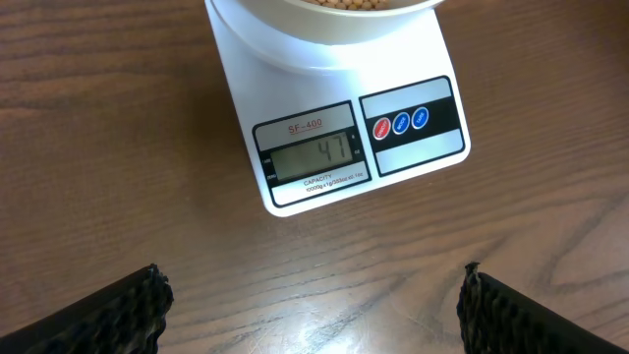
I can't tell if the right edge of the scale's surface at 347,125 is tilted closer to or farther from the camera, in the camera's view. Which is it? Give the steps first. Normal (right, down, forward): [0.15, 0.03, -0.99]
Result: farther from the camera
